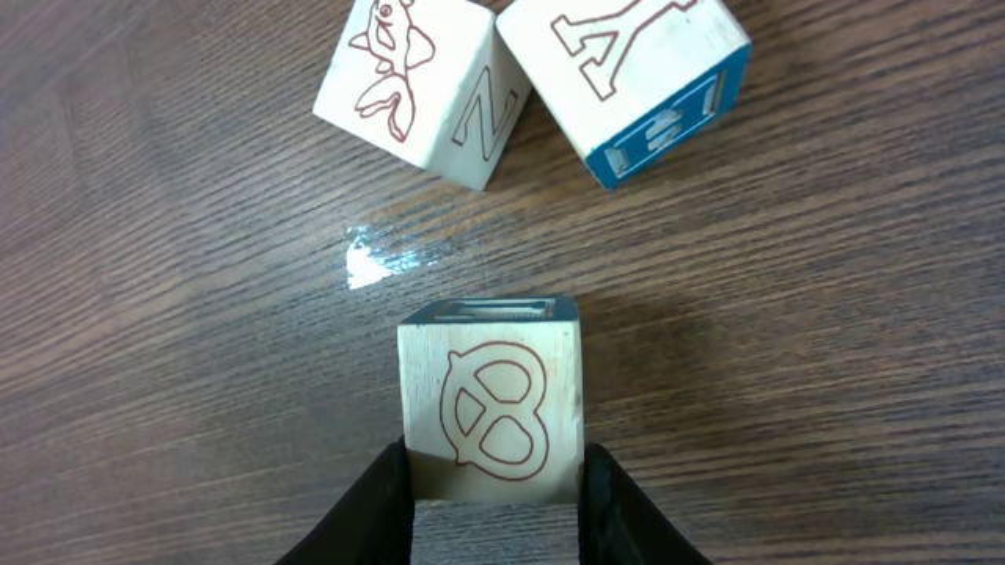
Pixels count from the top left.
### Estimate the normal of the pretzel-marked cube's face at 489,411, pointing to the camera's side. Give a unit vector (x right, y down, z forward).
(-0.11, 0.15, -0.98)

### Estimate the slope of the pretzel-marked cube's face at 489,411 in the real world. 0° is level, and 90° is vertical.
16°

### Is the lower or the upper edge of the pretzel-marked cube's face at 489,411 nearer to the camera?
upper

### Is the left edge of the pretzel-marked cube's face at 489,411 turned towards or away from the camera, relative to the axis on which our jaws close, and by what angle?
7° away

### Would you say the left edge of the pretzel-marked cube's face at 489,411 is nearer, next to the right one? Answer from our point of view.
no

